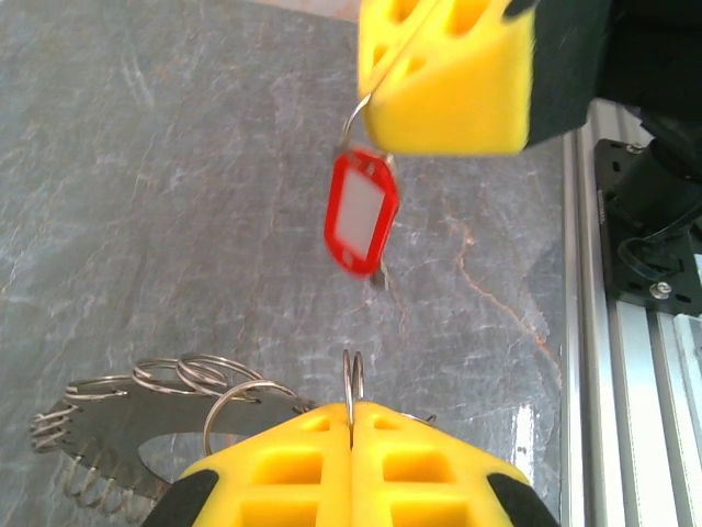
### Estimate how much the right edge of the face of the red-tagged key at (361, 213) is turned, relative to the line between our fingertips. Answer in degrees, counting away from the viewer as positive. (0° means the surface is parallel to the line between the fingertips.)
-34

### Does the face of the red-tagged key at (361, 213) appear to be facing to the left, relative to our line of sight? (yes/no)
yes

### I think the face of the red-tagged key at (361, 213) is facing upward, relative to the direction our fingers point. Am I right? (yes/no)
no

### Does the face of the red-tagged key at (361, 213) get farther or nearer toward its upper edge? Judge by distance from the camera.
nearer

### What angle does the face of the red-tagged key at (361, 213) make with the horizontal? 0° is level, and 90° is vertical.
79 degrees

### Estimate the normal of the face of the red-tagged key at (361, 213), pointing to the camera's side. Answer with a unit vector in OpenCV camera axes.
[-0.56, 0.49, -0.67]

